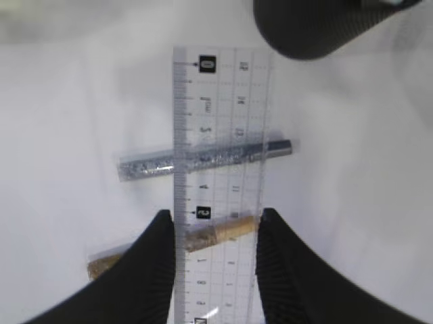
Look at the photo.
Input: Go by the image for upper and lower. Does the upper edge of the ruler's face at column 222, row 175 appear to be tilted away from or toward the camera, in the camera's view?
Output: toward
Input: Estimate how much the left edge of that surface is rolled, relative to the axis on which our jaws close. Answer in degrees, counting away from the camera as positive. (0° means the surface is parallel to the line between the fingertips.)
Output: -1
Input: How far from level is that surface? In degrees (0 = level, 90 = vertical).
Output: 17 degrees
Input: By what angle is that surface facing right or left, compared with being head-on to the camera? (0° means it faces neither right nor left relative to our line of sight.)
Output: right by 4 degrees
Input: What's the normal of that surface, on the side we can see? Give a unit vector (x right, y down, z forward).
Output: (0.05, 0.38, -0.92)
